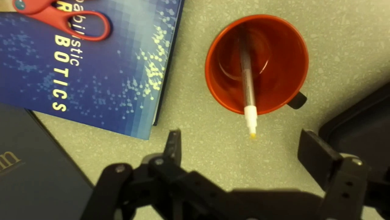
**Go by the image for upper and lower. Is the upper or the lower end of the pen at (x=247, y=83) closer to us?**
Lower.

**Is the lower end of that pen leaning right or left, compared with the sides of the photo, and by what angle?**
Right by 6 deg.

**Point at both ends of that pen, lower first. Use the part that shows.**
(x=253, y=137) and (x=242, y=27)

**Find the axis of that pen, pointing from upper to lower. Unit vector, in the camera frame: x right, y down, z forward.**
[-0.01, 0.91, -0.42]

